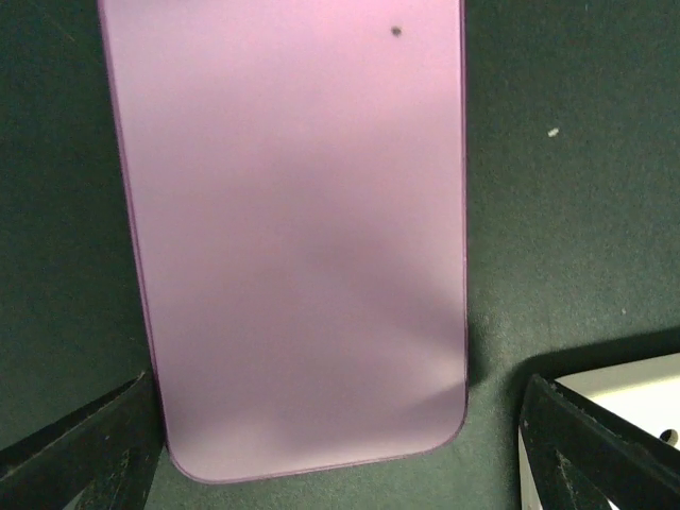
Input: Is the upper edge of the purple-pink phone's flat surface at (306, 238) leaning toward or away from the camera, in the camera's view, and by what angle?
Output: Toward by 7 deg
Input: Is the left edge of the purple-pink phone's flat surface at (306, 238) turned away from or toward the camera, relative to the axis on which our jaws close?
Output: Toward
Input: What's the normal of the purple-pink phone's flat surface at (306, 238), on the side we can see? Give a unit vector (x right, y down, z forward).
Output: (0.13, 0.16, -0.98)
